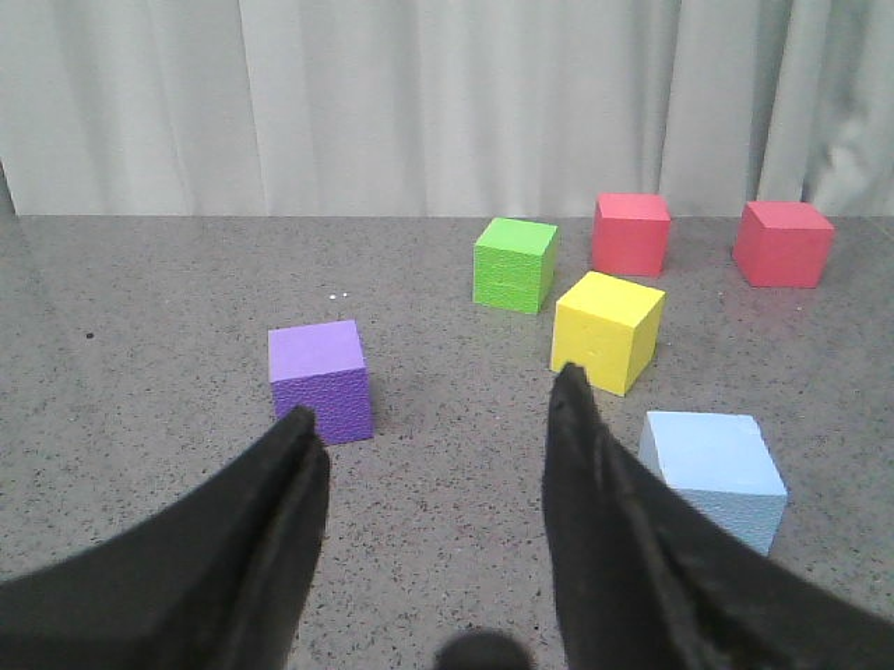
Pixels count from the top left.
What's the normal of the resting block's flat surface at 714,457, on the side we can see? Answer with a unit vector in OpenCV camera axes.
x=-0.01, y=-0.82, z=-0.57

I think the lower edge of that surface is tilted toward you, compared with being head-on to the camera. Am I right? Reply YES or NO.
YES

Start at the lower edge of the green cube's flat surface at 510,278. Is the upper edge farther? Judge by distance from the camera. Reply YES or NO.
NO

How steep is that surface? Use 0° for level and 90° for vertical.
88 degrees

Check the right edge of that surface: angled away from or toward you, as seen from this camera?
toward

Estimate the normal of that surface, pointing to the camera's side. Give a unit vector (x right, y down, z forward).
x=-0.35, y=0.55, z=-0.76

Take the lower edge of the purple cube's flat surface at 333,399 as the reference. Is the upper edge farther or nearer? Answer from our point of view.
nearer

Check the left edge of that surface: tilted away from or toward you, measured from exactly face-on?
toward

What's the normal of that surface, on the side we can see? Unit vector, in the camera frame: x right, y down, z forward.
x=0.26, y=0.53, z=-0.81

